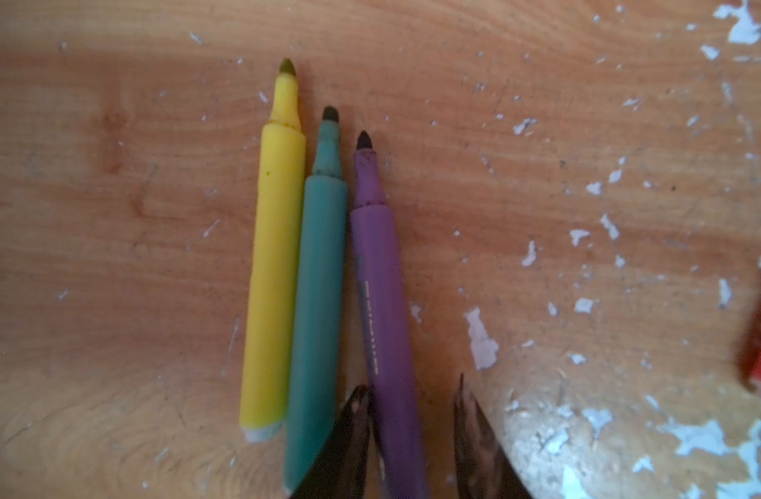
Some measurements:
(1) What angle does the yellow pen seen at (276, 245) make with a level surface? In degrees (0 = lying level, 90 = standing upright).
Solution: 0 degrees
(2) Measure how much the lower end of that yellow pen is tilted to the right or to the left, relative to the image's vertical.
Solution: 4 degrees left
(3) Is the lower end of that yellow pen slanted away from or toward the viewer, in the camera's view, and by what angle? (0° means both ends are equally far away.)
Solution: 4 degrees toward
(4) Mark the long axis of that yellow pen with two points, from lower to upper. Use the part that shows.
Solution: (264, 440) and (288, 59)
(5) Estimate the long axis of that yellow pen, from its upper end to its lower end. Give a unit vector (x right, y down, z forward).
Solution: (-0.03, 1.00, -0.05)
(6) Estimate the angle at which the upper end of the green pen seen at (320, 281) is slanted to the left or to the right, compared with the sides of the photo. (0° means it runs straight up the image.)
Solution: 3 degrees right
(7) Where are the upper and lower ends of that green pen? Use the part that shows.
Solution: (330, 106) and (308, 491)
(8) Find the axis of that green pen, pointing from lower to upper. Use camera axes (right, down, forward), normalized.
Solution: (0.05, -1.00, 0.03)
